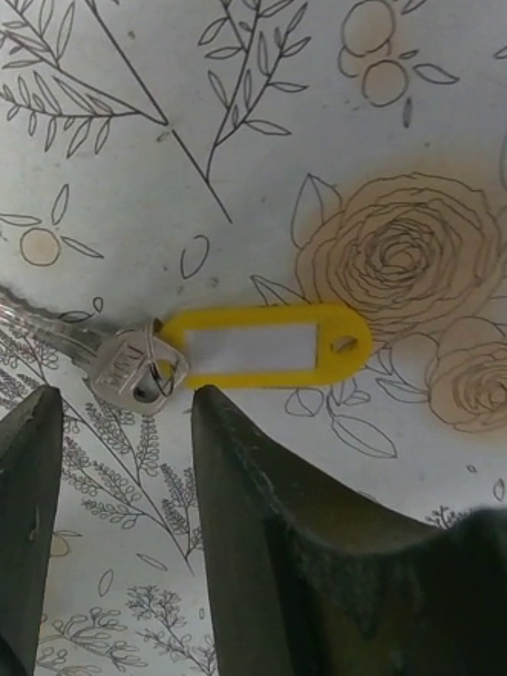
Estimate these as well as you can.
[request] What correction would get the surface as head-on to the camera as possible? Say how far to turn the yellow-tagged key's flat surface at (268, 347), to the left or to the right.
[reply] turn it 6 degrees left
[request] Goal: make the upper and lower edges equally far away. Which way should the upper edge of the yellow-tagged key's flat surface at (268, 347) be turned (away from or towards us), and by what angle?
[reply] turn it 35 degrees away from us
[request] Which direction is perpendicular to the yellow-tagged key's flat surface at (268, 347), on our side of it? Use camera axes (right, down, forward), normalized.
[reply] (0.06, 0.56, -0.83)
